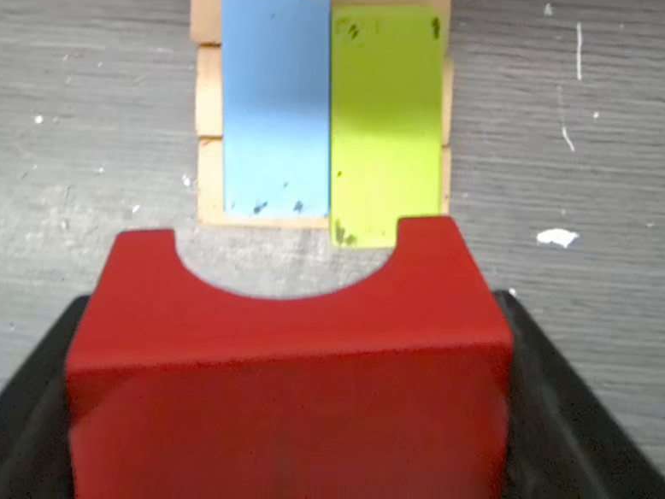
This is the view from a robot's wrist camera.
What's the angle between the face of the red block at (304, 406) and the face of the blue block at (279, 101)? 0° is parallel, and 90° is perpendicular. 8°.
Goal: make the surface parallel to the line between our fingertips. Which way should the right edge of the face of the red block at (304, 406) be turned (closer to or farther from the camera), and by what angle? Turn it closer to the camera by 2°.
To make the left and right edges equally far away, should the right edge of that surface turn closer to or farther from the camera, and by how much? Turn it closer to the camera by 4°.
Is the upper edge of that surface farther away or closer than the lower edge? Closer.
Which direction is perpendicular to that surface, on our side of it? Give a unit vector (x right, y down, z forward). [0.09, 0.57, -0.82]
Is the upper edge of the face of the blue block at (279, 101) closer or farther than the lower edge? Closer.
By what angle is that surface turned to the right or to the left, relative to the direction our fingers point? Left by 2°.
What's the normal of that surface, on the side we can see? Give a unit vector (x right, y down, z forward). [0.02, 0.47, -0.88]
